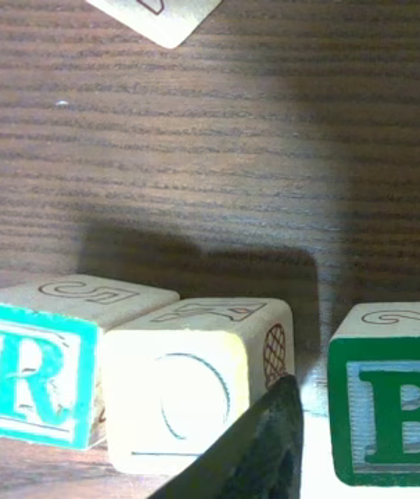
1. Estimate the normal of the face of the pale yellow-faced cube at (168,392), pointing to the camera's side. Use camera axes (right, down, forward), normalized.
x=-0.42, y=0.11, z=-0.90
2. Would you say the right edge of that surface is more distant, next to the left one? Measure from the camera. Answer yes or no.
No.
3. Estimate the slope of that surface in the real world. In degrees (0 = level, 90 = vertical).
1 degree.
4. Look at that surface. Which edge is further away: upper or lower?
The lower edge.
